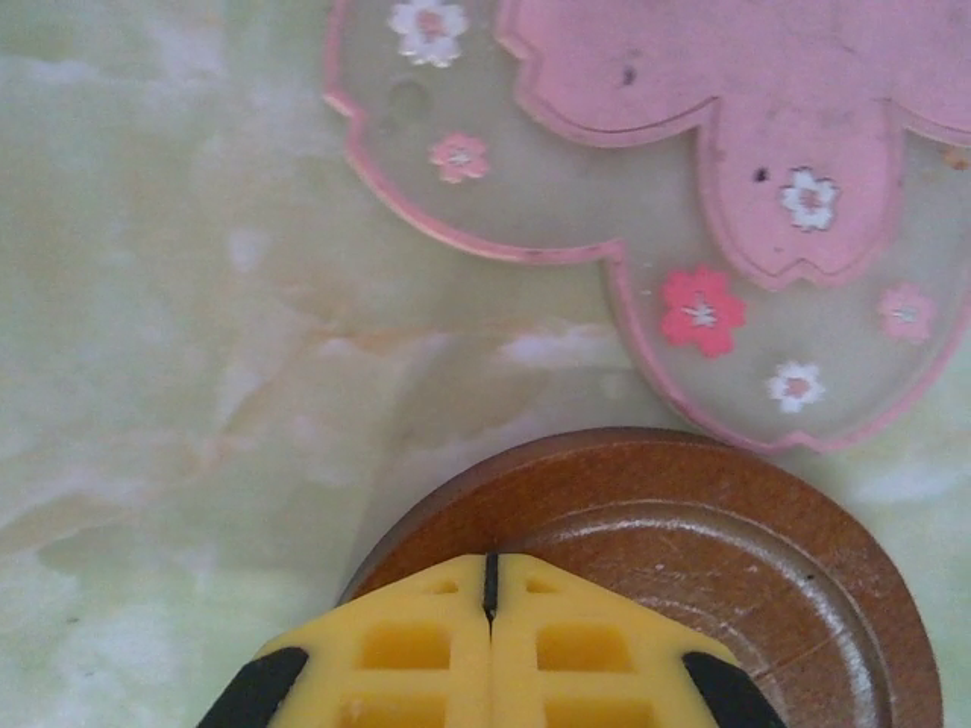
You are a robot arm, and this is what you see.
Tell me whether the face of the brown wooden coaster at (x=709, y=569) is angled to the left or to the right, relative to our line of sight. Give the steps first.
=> Normal (right, down, forward): (0.07, 0.18, -0.98)
Result: Right
